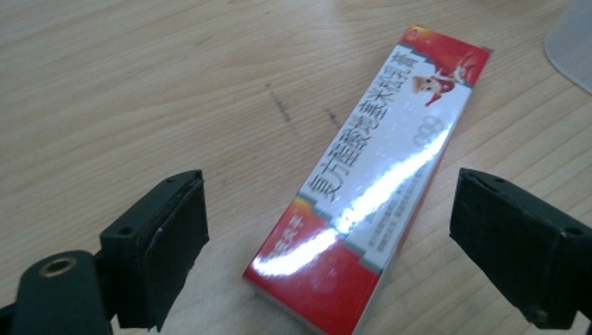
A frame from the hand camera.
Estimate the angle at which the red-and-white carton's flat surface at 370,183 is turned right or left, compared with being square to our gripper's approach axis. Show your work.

Normal (right, down, forward): x=-0.05, y=-0.44, z=-0.90
Fingers: x=0.00, y=-0.32, z=0.95
Result: left by 5 deg

